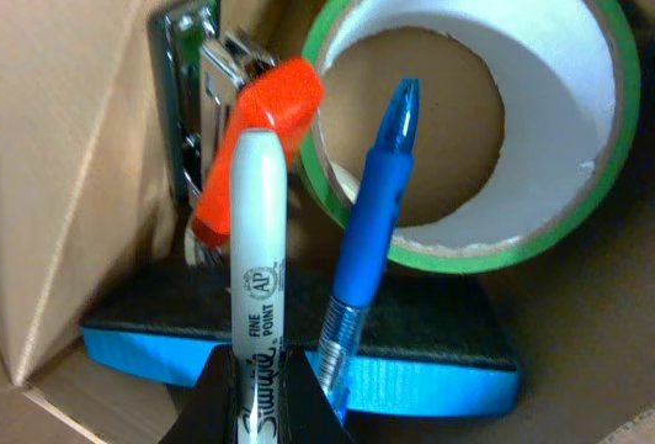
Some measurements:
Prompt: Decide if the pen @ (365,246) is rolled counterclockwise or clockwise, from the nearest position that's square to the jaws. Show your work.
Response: Ends: upper (410,78); lower (319,413)
Axis, lower to upper (right, down, forward): x=0.21, y=-0.93, z=-0.31
Fingers: x=-0.14, y=-0.44, z=0.89
Result: Clockwise.

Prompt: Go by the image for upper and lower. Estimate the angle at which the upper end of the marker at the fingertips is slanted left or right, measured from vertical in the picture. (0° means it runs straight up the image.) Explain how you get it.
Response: Ends: upper (255,130); lower (260,443)
Result: 1° left.

